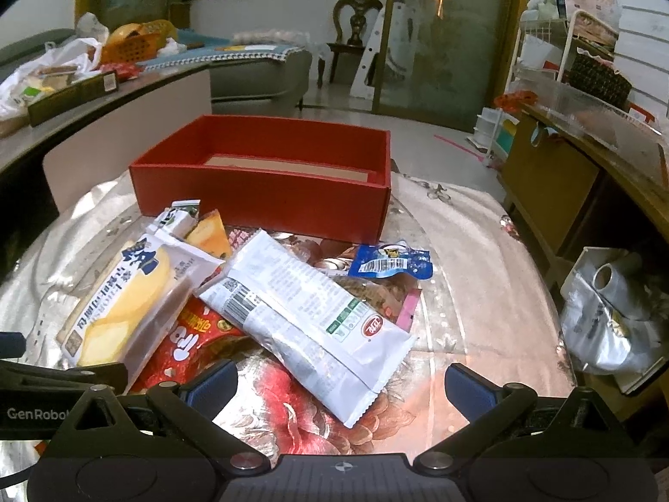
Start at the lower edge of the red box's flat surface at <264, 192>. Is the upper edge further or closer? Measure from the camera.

Closer.

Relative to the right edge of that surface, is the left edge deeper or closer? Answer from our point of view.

Deeper.

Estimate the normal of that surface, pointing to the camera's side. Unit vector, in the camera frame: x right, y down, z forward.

x=-0.14, y=0.61, z=-0.78

